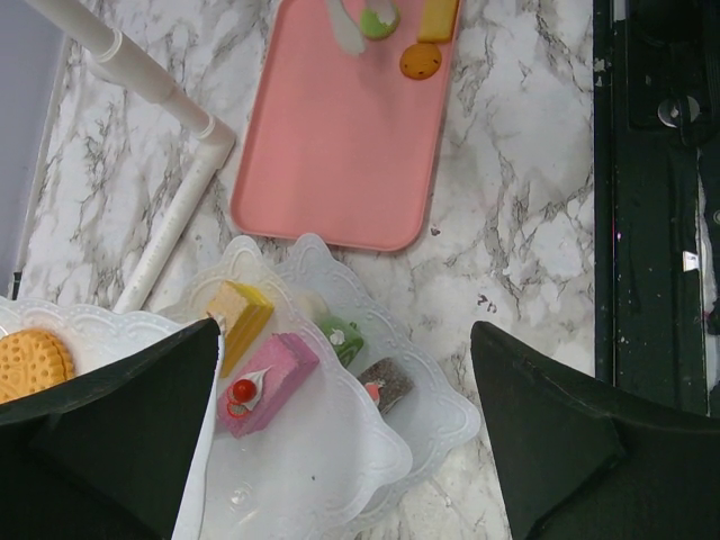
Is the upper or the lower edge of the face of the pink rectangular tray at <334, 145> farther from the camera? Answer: upper
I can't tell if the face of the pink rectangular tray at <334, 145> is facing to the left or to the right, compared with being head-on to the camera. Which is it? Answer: left
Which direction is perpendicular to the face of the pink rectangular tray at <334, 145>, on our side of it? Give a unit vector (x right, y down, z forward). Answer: (-0.32, -0.19, -0.93)
